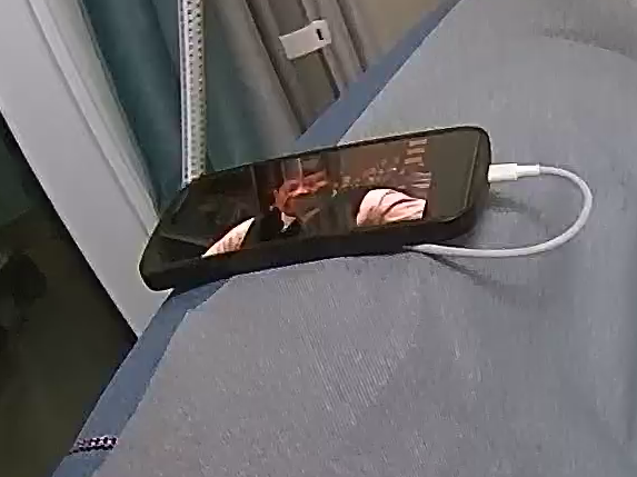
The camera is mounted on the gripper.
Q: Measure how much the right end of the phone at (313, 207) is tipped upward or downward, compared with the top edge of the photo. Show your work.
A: Ends: right (493, 175); left (136, 252)
Result: 12° up.
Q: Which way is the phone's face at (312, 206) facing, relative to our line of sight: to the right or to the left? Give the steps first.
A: Normal (right, down, forward): (-0.31, -0.77, -0.55)
Result: Left.
